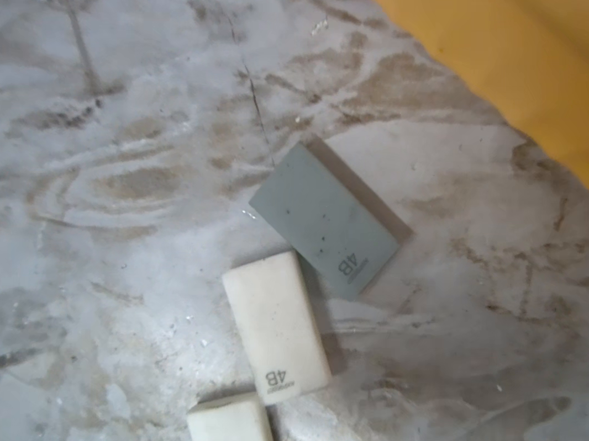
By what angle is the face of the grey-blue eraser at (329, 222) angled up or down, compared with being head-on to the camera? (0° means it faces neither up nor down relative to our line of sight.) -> Up by 2 deg
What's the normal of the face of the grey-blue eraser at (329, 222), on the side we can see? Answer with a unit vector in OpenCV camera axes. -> x=-0.19, y=-0.03, z=-0.98
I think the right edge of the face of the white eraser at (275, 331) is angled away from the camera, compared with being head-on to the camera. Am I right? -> No
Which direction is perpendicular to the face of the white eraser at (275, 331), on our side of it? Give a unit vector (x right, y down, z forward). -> x=-0.18, y=-0.06, z=-0.98
